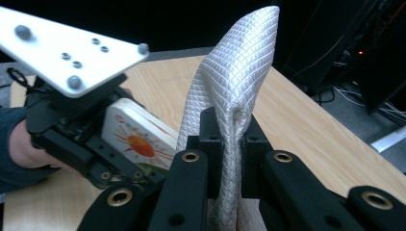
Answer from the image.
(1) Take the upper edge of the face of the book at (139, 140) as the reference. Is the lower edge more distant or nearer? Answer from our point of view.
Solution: More distant
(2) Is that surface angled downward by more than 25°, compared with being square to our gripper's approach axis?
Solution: No
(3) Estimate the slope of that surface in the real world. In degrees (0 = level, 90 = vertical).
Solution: 84°
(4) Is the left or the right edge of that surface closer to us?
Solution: The right edge
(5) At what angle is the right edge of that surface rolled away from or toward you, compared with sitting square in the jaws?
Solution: 22° toward me
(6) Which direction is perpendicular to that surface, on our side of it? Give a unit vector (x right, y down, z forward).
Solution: [-0.37, 0.50, -0.78]
